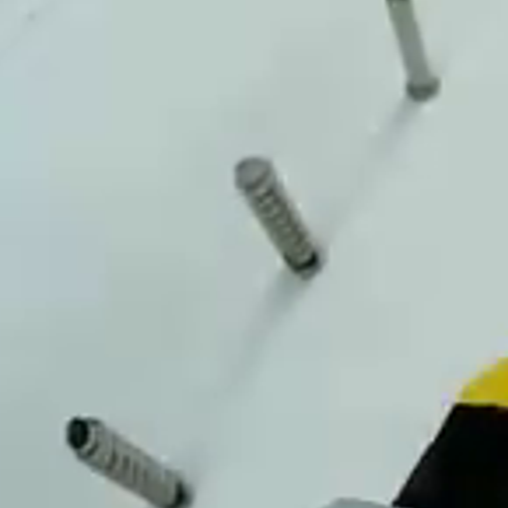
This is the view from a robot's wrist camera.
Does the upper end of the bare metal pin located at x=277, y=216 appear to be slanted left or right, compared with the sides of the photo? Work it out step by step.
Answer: Ends: upper x=243, y=159; lower x=312, y=272
Result: left
